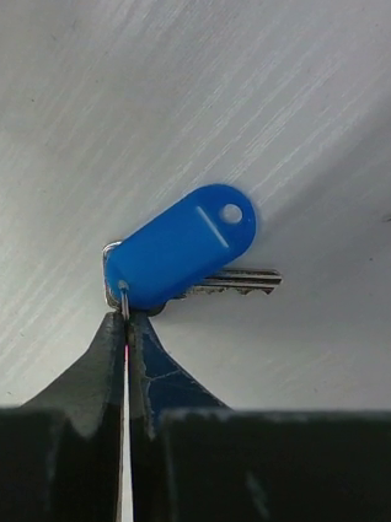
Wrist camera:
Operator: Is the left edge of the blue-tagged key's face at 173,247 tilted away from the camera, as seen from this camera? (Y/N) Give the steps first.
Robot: Normal (right, down, forward): (-0.20, 0.24, -0.95)
Result: Y
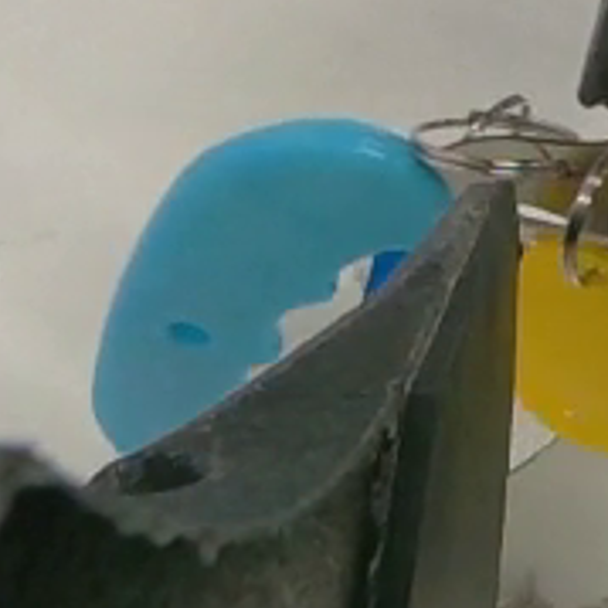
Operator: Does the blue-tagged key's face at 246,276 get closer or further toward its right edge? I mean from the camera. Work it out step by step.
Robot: Normal (right, down, forward): (-0.24, 0.67, -0.70)
Result: closer
